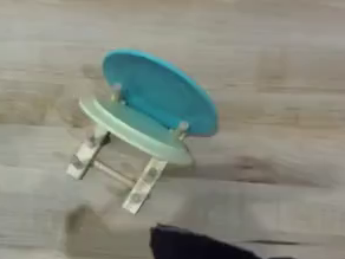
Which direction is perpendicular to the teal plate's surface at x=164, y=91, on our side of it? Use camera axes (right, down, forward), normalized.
x=-0.47, y=0.77, z=-0.43
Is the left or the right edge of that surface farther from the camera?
The left edge.
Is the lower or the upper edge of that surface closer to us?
The upper edge.
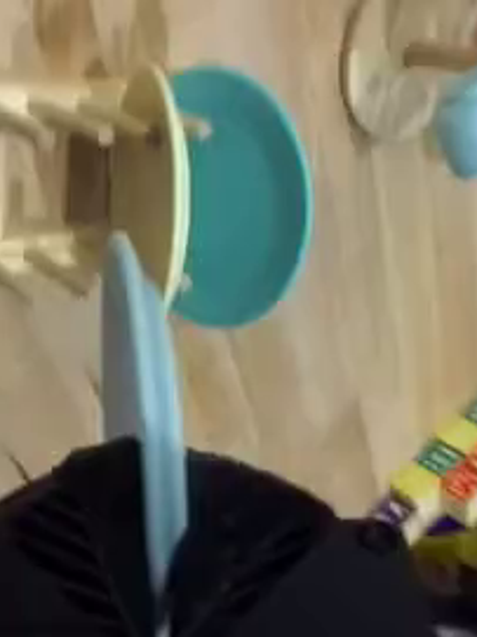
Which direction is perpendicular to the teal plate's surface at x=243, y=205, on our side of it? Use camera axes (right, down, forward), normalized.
x=-0.61, y=0.20, z=-0.76
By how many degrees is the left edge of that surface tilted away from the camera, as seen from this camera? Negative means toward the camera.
38
